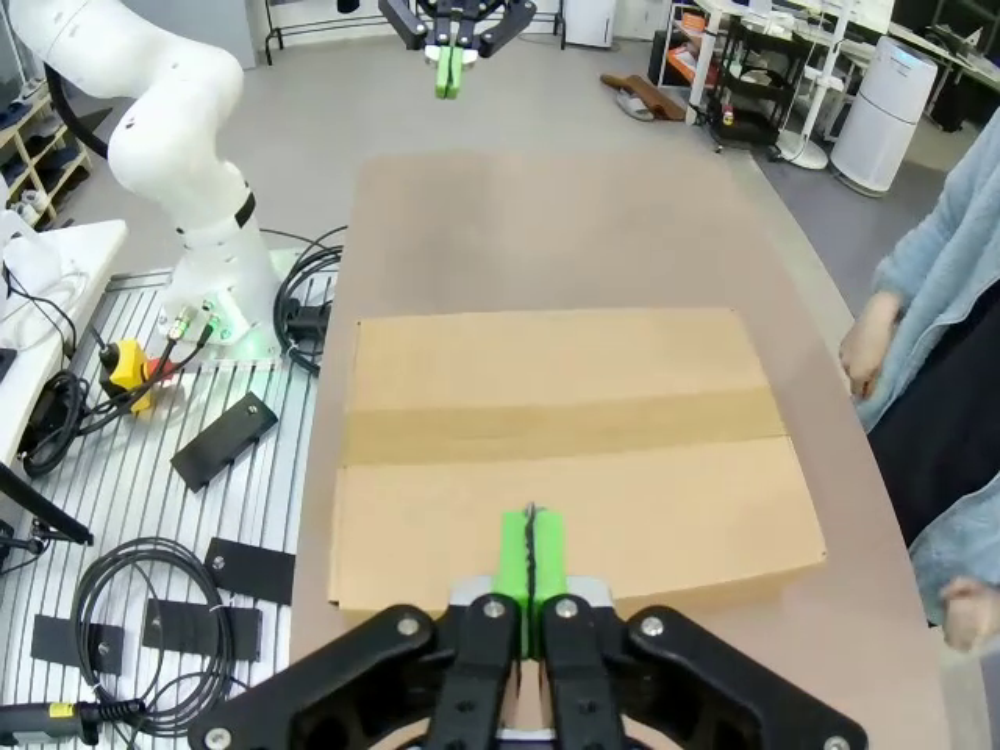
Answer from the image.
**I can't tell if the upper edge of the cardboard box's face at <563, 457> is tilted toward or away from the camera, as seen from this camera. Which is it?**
away from the camera

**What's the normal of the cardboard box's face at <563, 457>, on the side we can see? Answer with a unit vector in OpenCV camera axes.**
x=0.03, y=-0.61, z=-0.79

